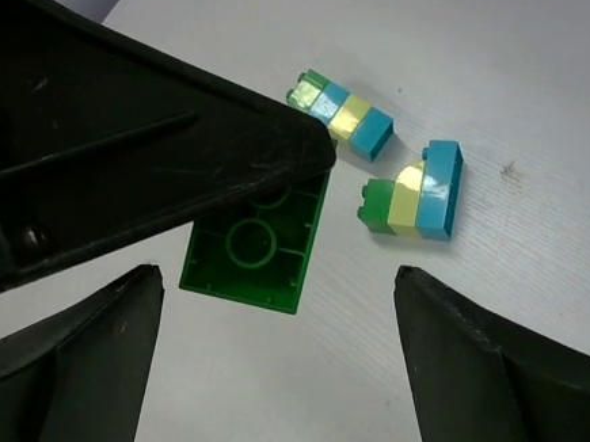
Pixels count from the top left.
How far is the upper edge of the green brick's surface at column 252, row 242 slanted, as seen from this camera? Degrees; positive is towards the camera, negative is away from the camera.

4

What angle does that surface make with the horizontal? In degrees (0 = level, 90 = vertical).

31 deg

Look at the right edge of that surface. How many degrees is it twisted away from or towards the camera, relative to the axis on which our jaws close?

0 deg

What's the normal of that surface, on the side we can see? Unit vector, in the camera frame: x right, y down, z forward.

x=0.02, y=0.03, z=-1.00

